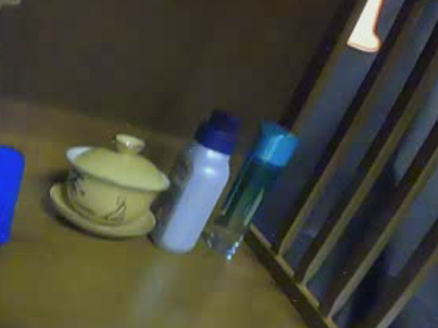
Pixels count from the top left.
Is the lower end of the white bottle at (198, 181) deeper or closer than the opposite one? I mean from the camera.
Deeper

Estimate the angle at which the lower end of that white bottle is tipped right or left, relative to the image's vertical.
Left by 21 deg

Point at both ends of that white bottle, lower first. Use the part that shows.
(171, 251) and (225, 111)

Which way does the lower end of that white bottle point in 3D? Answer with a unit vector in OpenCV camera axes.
(-0.33, 0.94, 0.10)

